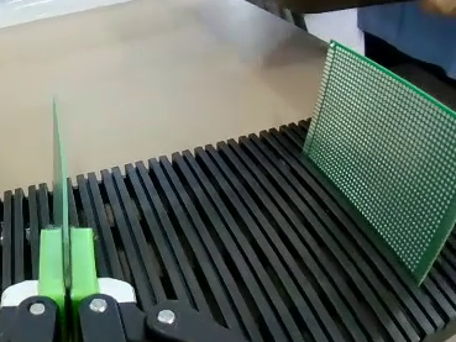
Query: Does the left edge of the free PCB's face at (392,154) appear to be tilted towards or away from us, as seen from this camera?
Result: away from us
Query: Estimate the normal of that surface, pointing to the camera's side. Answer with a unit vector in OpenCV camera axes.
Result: (-0.89, 0.06, -0.45)
